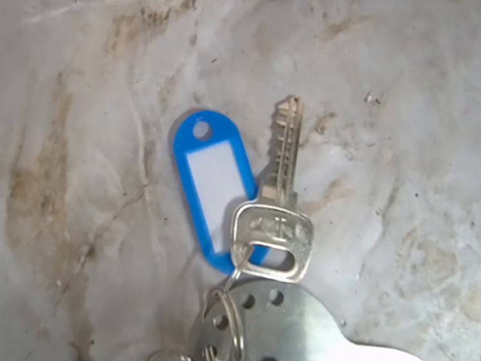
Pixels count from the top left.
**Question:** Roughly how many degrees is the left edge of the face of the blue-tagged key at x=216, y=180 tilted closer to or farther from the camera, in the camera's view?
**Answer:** Closer by 3°

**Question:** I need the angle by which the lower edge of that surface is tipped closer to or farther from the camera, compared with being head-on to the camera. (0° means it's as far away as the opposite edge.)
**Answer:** Closer by 6°

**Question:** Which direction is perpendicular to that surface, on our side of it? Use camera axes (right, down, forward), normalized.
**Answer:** [0.10, -0.10, -0.99]

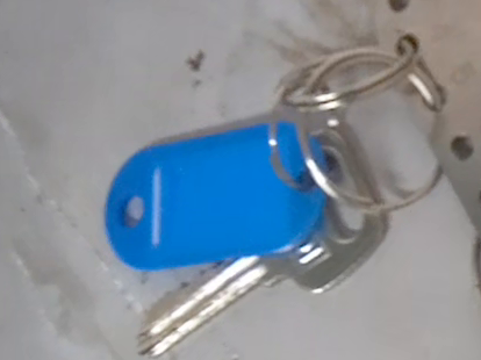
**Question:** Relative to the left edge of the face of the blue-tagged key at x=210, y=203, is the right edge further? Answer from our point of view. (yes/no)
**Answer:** No

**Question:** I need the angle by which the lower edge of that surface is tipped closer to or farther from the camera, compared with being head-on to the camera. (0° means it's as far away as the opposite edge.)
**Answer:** Closer by 13°

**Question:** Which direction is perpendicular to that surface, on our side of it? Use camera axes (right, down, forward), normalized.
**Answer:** [-0.66, -0.19, -0.73]

